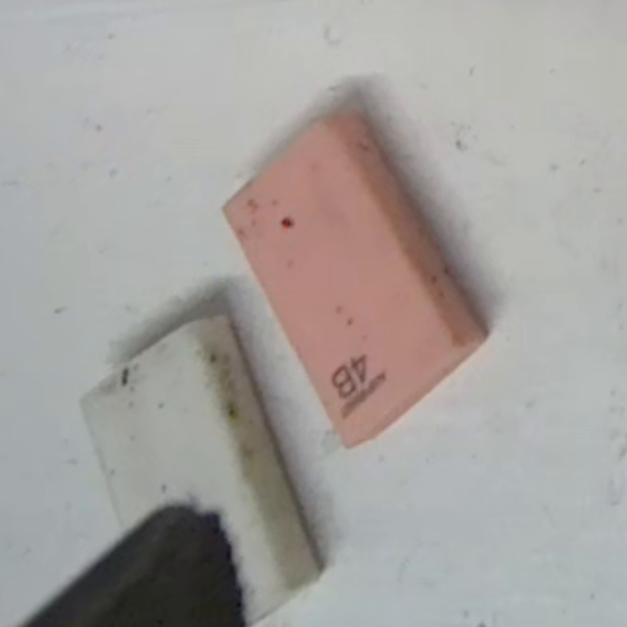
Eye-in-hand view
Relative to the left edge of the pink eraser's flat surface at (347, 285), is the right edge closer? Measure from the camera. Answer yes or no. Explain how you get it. Normal (right, down, forward): (-0.57, 0.08, -0.82)
Result: Yes
